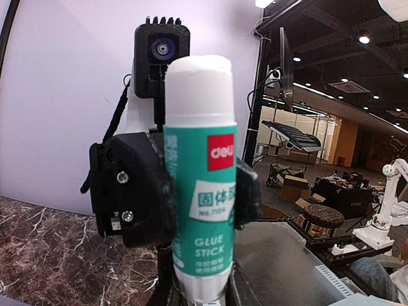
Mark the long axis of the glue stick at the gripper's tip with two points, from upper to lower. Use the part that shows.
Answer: (199, 56) and (205, 302)
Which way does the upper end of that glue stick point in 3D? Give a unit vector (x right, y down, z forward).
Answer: x=-0.02, y=-0.99, z=-0.14
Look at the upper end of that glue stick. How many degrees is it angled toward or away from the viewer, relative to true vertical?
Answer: 0°
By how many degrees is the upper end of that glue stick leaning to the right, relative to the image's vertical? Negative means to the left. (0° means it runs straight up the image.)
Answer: -1
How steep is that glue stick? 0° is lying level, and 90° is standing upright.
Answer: 80°
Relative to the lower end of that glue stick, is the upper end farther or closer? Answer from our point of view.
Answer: Closer
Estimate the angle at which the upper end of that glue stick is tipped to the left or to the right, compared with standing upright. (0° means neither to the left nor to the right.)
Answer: Left by 10°
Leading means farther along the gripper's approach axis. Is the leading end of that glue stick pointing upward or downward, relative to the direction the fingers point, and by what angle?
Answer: Up by 75°
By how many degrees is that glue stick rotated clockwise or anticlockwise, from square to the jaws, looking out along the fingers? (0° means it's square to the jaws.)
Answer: 0°
